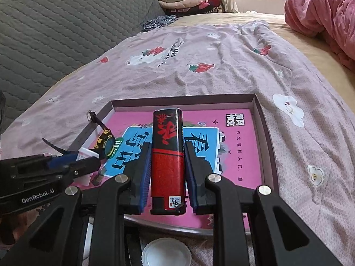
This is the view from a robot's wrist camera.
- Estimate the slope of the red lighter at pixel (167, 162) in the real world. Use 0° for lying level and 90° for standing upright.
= 19°
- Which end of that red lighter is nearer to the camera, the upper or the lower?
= Lower
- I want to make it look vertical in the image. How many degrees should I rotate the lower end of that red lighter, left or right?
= 0°
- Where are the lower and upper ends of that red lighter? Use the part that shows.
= (168, 215) and (167, 108)
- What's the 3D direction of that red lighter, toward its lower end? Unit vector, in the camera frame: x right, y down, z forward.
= (0.03, 0.91, -0.41)
